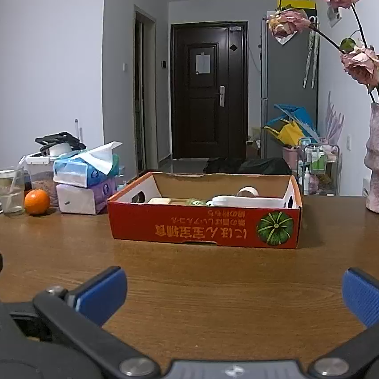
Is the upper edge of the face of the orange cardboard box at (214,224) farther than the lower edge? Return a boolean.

False

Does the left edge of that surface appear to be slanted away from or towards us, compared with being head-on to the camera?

Away.

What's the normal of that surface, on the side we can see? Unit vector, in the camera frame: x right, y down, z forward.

[-0.23, 0.33, -0.92]

